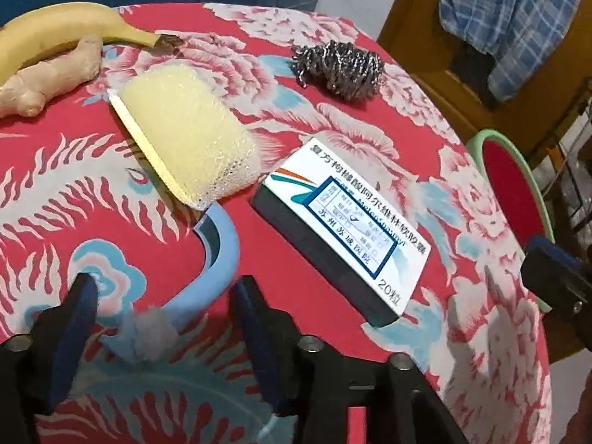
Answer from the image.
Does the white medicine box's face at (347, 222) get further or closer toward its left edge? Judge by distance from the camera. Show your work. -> Normal (right, down, forward): (0.39, -0.48, -0.78)
Result: Closer
